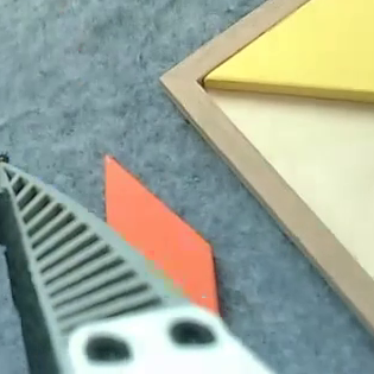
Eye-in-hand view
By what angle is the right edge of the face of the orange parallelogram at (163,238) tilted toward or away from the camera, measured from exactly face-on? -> 5° toward.
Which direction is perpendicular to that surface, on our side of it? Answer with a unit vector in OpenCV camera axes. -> [-0.04, -0.20, -0.98]
